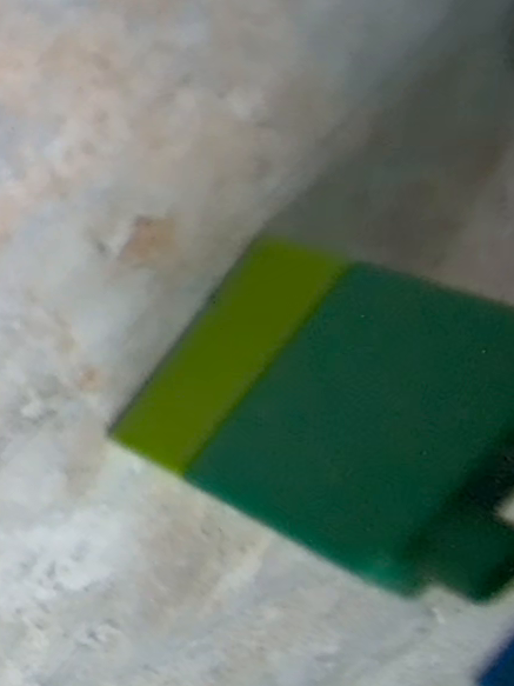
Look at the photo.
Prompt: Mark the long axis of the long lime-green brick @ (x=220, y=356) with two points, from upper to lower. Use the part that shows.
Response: (x=303, y=245) and (x=144, y=457)

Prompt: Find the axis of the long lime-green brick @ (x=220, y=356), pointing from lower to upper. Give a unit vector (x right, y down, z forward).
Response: (0.48, -0.87, 0.11)

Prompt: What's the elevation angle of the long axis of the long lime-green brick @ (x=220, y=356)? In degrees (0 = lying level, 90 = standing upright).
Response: 2 deg.

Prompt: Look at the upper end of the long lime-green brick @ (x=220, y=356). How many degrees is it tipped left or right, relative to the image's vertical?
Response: 37 deg right.

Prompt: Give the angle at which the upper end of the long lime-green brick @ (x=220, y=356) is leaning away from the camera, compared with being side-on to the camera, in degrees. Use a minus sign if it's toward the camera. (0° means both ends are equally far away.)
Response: 5

